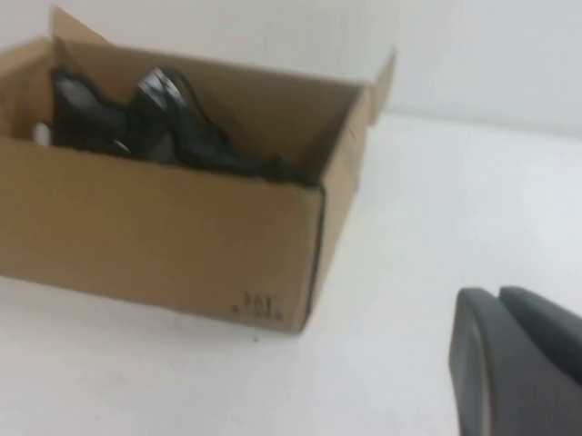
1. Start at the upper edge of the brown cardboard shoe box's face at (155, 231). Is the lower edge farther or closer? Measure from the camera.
farther
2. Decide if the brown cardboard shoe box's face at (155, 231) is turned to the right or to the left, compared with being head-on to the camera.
to the left
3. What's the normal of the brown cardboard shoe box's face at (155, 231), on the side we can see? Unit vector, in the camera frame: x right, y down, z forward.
x=-0.22, y=0.55, z=-0.81
